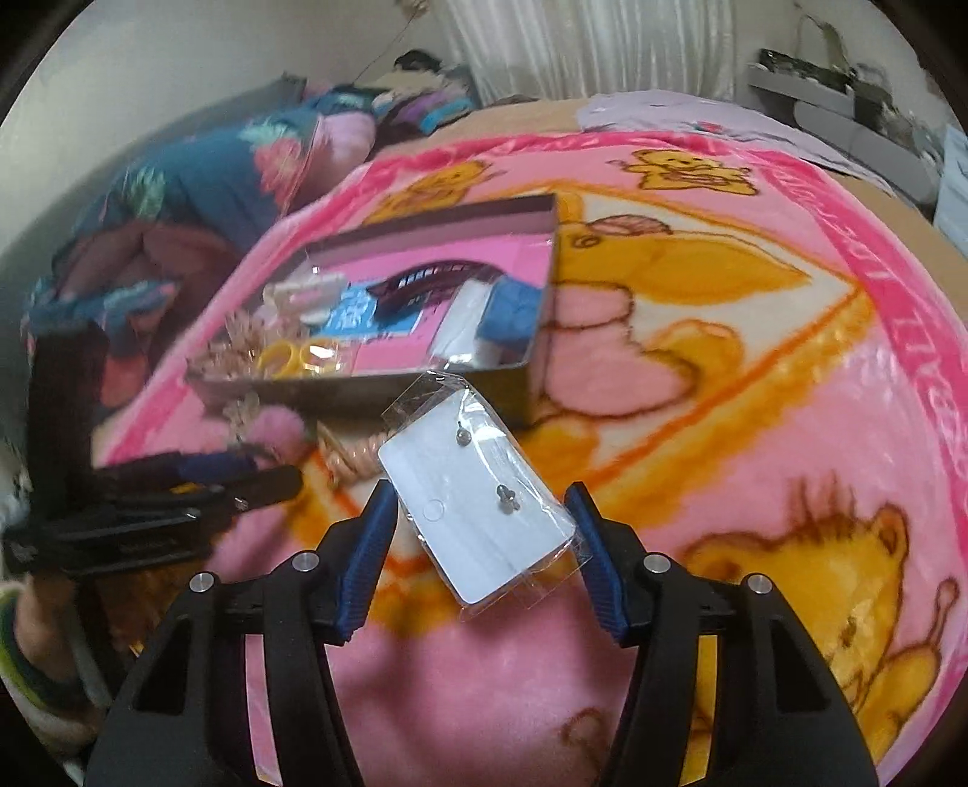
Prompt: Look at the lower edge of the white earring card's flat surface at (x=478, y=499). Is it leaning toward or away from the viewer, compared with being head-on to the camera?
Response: Toward

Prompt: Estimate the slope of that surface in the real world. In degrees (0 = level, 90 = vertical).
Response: 11°

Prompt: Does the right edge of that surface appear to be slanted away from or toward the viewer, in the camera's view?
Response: Toward

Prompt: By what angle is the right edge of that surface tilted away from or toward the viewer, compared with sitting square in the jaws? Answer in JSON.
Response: {"direction": "toward", "degrees": 16}

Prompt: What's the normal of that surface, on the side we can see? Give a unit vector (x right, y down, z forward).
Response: (-0.27, -0.49, -0.83)

